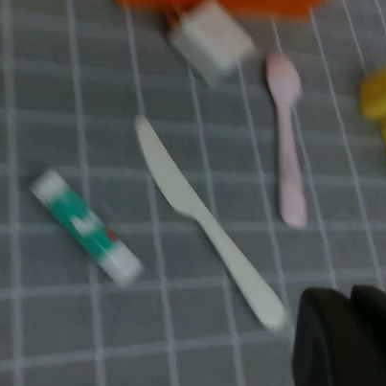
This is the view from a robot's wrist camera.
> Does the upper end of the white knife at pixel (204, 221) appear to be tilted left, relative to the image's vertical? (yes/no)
Yes.
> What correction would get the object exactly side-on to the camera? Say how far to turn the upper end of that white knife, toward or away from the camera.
Turn it 4° away from the camera.
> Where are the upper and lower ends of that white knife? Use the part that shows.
(129, 123) and (284, 327)
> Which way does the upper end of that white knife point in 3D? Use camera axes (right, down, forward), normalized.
(-0.60, -0.80, -0.01)
